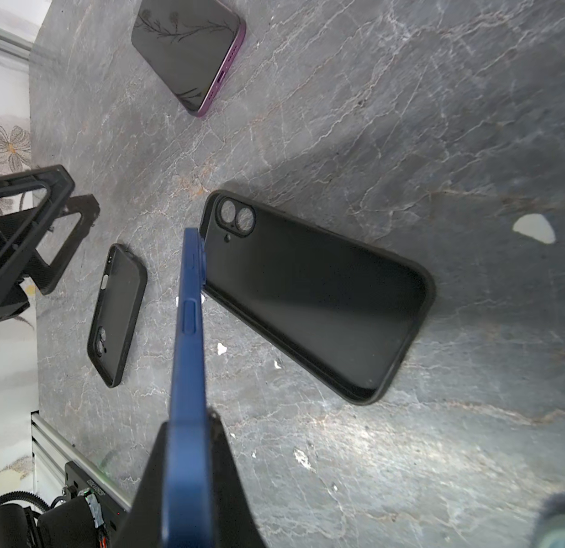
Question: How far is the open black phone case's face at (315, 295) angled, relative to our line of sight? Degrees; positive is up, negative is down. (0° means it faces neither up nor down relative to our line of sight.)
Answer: -6

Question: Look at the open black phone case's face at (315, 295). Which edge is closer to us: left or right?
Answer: Right

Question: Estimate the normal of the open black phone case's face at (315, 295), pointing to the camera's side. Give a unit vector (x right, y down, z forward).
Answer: x=-0.55, y=0.04, z=-0.84

